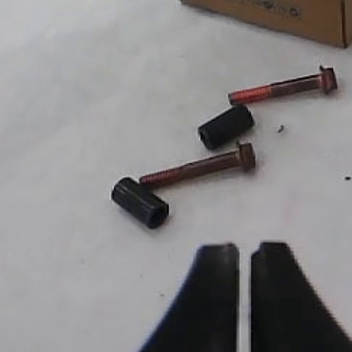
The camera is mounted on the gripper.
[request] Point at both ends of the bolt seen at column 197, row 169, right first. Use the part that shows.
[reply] column 254, row 154 and column 139, row 184
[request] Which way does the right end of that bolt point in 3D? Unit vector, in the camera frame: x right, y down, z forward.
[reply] (0.96, -0.25, -0.13)
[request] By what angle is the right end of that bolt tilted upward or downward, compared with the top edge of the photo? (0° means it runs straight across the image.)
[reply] upward by 15 degrees
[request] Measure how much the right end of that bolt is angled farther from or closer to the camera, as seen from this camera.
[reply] closer to the camera by 6 degrees
